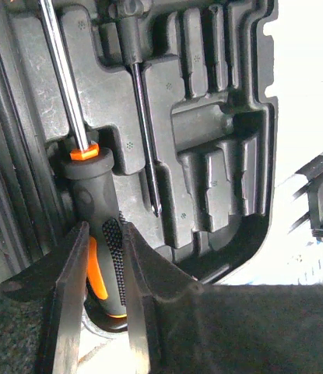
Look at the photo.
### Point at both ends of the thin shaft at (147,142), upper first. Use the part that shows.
(136,63) and (156,216)

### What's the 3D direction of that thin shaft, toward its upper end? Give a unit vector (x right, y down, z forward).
(-0.11, -0.93, -0.35)

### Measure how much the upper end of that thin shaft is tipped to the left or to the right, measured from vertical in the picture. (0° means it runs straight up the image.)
8 deg left

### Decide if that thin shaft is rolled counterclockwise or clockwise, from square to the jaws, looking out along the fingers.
CCW

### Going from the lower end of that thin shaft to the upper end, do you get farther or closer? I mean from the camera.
closer

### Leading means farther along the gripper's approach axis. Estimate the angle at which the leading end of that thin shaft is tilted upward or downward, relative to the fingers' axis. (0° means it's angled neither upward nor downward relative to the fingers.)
60 deg up

